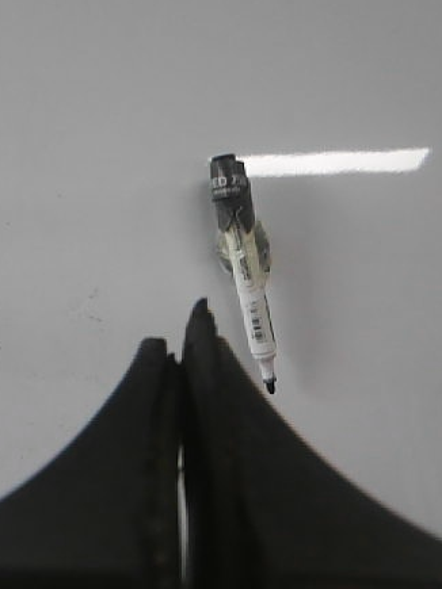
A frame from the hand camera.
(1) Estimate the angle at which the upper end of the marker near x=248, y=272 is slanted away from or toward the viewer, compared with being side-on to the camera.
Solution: toward by 24°
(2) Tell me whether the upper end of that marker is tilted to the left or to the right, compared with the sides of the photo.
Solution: left
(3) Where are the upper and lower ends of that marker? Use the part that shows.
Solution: x=224, y=155 and x=273, y=393
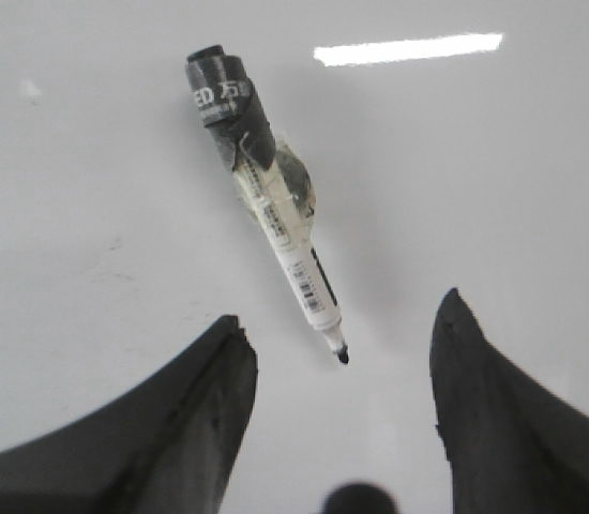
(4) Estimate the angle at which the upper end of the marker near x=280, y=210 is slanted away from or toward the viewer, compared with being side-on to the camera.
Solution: toward by 23°
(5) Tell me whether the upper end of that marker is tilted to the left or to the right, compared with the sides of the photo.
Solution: left
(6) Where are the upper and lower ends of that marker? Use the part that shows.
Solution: x=208, y=47 and x=347, y=363
